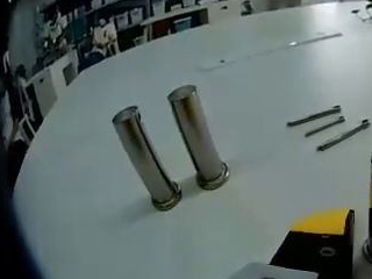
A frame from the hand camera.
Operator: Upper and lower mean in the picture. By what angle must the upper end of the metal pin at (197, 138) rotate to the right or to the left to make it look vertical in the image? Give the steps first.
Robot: Ends: upper (181, 87); lower (218, 187)
Result: turn it right by 20 degrees
